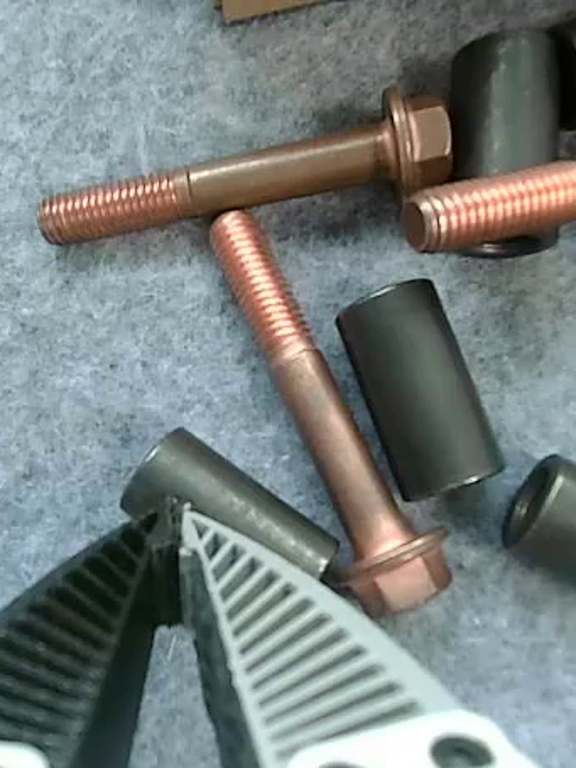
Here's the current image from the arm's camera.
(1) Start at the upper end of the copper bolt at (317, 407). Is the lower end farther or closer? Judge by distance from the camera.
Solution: closer
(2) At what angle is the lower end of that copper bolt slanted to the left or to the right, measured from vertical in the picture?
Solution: right by 26 degrees
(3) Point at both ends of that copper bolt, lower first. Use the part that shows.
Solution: (416, 606) and (222, 214)
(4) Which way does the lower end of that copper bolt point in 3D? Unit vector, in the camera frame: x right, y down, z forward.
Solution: [0.42, 0.87, -0.24]
